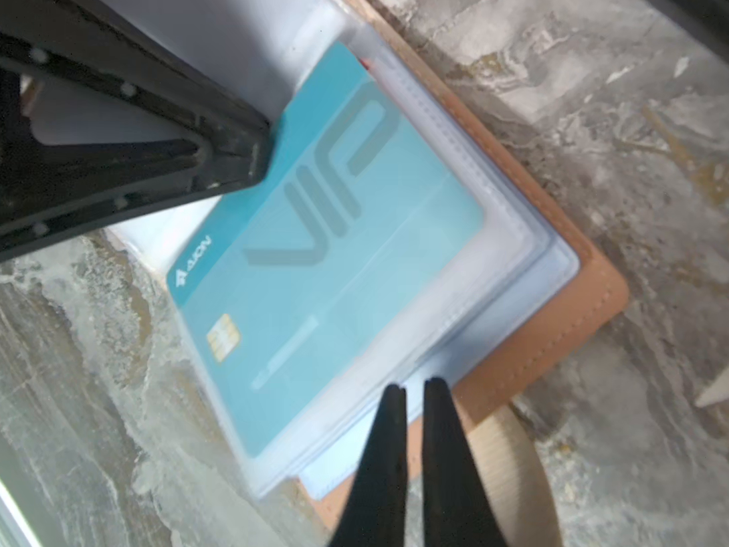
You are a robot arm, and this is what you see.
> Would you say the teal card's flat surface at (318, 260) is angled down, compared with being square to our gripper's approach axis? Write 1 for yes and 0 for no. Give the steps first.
Normal (right, down, forward): x=-0.45, y=0.18, z=-0.88
Fingers: x=0.07, y=-0.66, z=0.75
Result: 0
